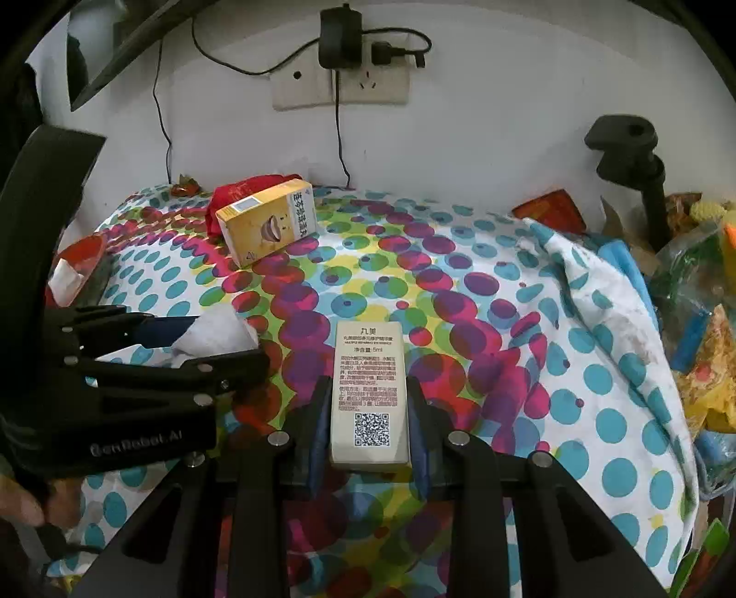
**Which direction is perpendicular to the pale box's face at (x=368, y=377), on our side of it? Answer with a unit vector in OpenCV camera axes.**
x=-0.02, y=-0.65, z=-0.76

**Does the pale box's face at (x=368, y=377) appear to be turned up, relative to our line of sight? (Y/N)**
Y

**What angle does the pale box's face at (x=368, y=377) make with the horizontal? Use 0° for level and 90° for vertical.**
6°

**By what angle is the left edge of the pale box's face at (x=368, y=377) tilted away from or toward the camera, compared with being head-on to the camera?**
Away from the camera by 1°

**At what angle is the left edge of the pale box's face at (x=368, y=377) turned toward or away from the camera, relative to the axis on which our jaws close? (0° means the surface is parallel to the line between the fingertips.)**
Away from the camera by 2°

